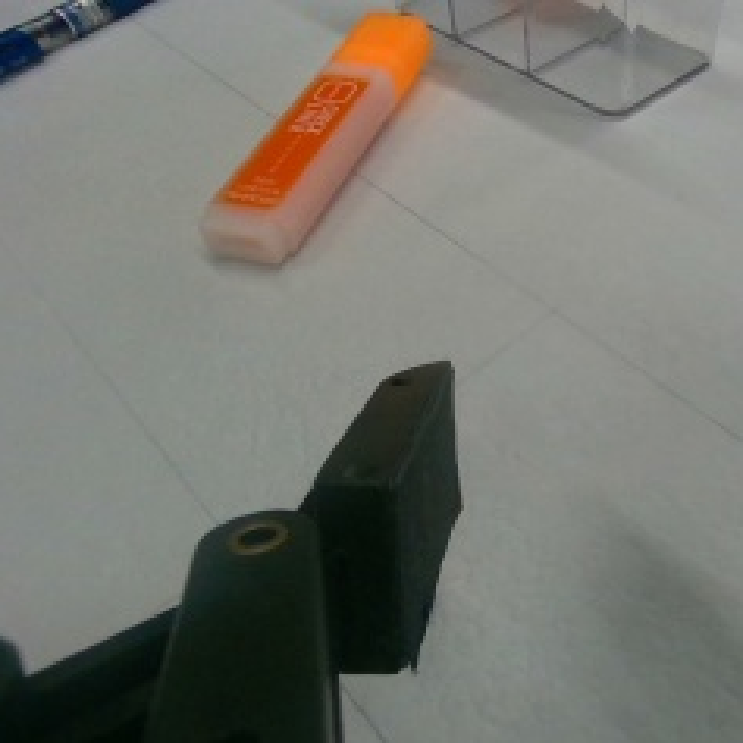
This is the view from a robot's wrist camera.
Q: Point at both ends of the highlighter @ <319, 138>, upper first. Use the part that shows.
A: <412, 11> and <230, 262>
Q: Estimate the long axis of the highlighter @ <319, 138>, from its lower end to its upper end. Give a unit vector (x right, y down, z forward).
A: [0.38, -0.79, 0.48]
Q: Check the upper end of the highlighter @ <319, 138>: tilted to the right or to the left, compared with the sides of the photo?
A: right
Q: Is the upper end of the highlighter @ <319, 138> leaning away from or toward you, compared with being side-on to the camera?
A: away
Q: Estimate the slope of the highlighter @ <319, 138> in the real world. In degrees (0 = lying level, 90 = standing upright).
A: 3°
